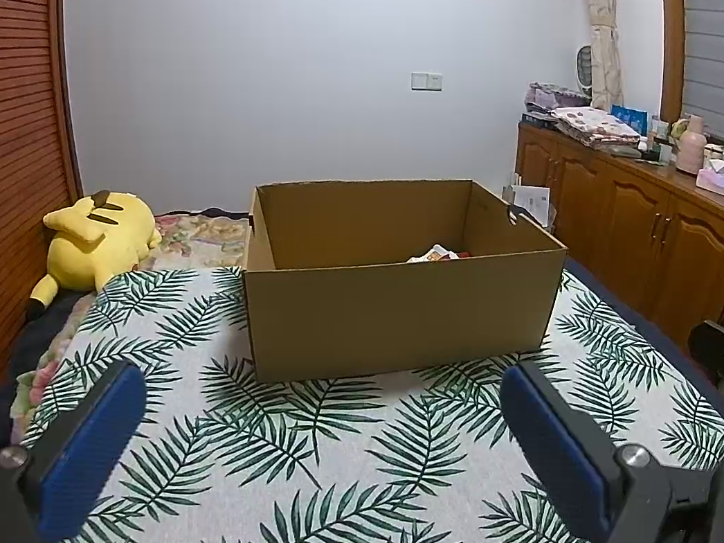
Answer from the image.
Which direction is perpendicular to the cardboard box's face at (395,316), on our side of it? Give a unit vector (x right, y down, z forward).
[0.20, 0.50, -0.85]
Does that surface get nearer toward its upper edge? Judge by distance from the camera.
yep
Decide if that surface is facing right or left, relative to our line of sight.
right
